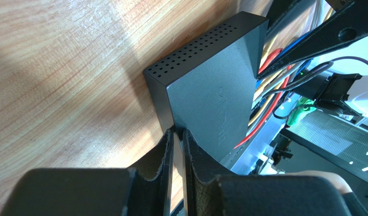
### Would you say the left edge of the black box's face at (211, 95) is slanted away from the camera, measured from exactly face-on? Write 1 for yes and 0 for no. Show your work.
Normal (right, down, forward): x=0.65, y=0.48, z=-0.59
Result: 0

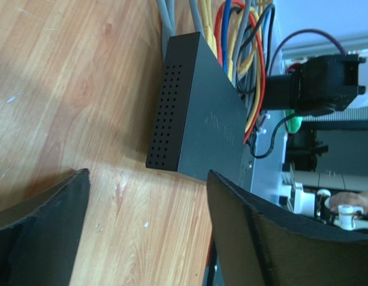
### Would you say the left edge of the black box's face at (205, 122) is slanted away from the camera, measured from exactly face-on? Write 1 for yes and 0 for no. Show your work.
Normal (right, down, forward): x=0.90, y=0.06, z=-0.43
Result: 0

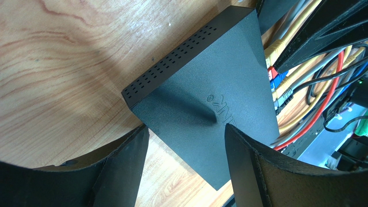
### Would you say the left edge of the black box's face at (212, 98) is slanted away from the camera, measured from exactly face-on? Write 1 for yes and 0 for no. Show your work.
Normal (right, down, forward): x=0.44, y=0.47, z=-0.76
Result: 0

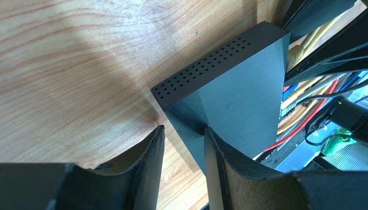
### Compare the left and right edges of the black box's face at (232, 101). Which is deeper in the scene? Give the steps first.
Normal (right, down, forward): x=0.43, y=0.57, z=-0.70
Result: The right edge.

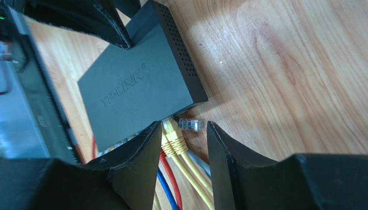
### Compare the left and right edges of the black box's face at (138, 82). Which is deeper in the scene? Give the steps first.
Normal (right, down, forward): x=-0.55, y=0.13, z=-0.83
Result: The left edge.

